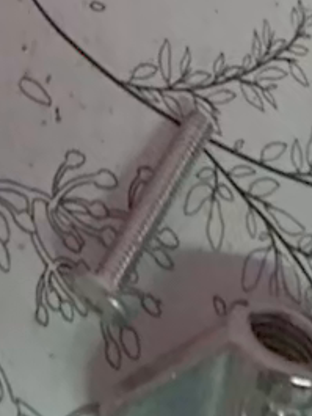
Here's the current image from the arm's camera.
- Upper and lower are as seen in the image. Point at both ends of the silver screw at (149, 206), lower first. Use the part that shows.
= (93, 314) and (201, 105)
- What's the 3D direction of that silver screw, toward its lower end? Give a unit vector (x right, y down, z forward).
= x=-0.50, y=0.80, z=-0.34
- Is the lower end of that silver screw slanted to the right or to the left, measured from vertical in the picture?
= left
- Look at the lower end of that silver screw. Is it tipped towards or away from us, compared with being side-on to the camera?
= towards
